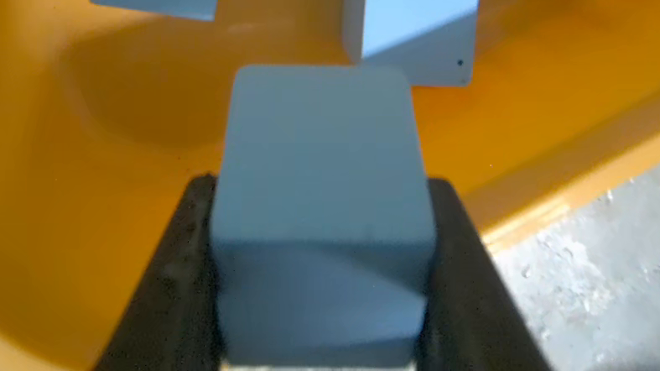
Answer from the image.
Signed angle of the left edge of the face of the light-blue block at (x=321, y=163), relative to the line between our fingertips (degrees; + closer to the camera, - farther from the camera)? -2
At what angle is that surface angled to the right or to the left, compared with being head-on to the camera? 3 deg to the left
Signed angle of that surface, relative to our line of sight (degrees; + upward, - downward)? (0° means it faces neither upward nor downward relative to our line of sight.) 40
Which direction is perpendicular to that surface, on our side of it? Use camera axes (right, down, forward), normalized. (-0.03, -0.62, -0.78)
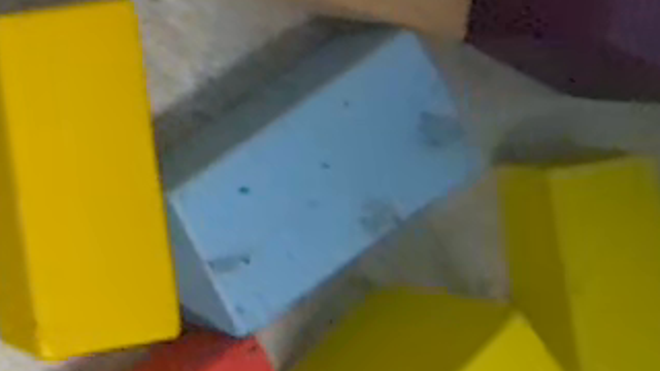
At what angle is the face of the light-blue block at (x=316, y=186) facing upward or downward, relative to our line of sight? 8 deg downward
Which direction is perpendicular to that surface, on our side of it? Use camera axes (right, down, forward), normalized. (0.68, 0.10, -0.73)
